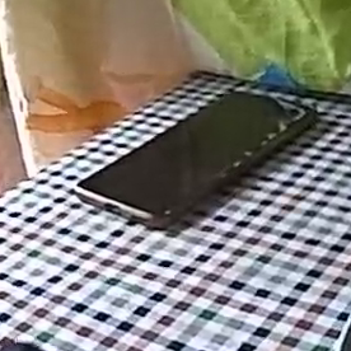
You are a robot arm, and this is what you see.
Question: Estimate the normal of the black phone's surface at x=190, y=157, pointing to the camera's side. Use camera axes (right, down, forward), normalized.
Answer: [-0.14, -0.87, -0.48]

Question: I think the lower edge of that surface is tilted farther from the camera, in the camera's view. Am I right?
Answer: no

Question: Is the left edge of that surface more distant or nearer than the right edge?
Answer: more distant

